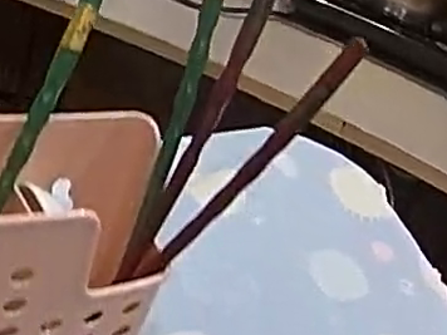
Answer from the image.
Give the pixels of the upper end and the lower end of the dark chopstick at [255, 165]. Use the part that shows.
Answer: [361, 41] and [138, 282]
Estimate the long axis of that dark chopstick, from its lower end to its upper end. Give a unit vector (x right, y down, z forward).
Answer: [0.70, -0.69, -0.20]
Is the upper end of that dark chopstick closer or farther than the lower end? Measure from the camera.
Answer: Closer.
